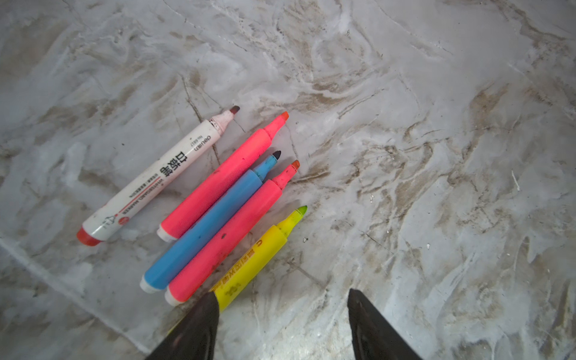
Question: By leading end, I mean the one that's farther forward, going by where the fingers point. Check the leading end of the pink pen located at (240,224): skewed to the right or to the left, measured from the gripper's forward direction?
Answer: To the right

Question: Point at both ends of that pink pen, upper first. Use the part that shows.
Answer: (299,162) and (168,302)

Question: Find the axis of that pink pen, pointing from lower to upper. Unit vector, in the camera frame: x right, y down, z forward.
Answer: [0.68, -0.69, 0.26]

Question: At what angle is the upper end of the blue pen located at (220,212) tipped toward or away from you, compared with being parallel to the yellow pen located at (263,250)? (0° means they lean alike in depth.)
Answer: 1 deg toward me

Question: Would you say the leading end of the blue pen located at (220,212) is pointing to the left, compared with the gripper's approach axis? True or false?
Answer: False

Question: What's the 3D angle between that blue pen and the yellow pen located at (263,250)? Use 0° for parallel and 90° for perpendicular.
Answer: 3 deg

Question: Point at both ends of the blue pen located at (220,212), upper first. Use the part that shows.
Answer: (280,151) and (144,290)

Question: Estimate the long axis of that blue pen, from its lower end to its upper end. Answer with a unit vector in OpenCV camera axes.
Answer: [0.68, -0.69, 0.26]

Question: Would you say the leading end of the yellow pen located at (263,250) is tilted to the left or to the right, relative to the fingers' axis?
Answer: To the right

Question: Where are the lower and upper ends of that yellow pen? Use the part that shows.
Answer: (214,303) and (305,204)

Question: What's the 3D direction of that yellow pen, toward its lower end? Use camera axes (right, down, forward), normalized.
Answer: [-0.70, 0.66, -0.28]

